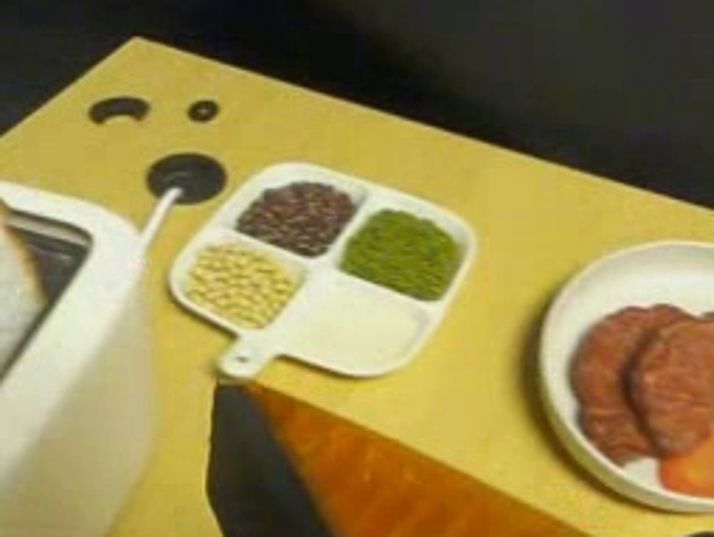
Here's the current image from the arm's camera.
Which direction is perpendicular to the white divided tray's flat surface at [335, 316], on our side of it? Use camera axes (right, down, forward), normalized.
(0.12, -0.68, -0.73)

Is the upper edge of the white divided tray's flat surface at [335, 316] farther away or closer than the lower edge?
farther away

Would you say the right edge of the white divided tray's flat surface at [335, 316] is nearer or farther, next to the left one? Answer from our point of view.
farther

